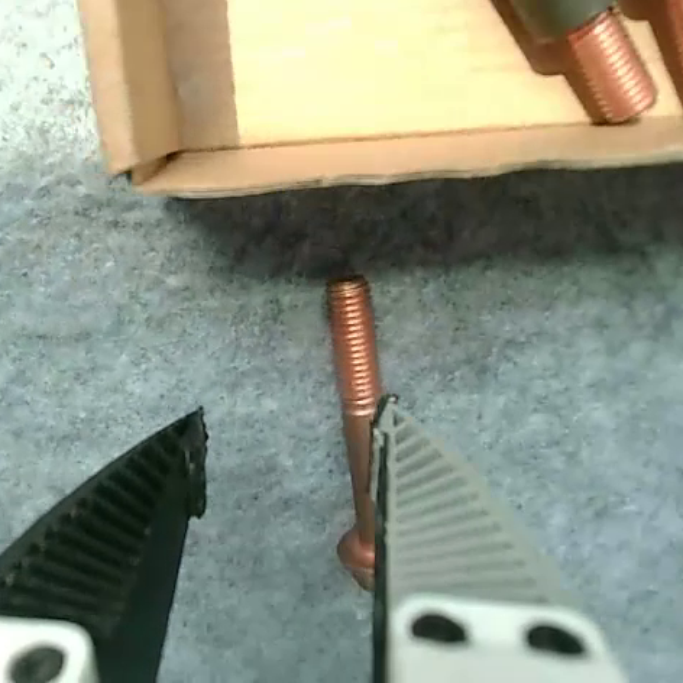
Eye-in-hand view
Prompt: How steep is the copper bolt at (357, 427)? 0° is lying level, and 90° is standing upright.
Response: 1°

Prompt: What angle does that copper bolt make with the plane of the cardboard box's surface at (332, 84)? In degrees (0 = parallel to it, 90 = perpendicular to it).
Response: 1°

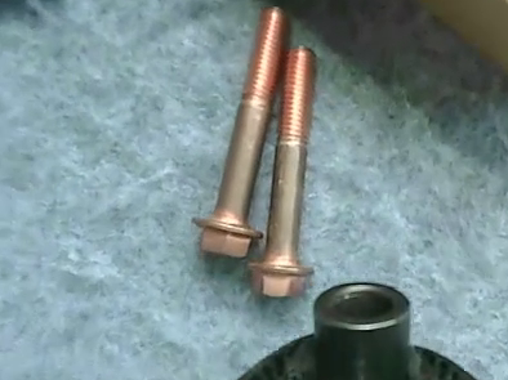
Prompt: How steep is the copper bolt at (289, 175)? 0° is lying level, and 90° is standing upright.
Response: 5°

